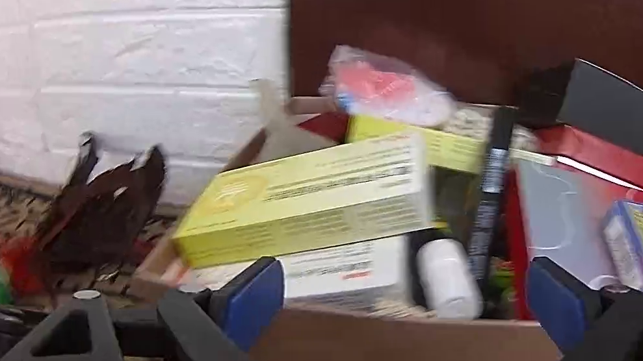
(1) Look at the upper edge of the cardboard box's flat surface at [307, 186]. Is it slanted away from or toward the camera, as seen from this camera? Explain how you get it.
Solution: Normal (right, down, forward): x=-0.27, y=-0.86, z=-0.44
Result: Away
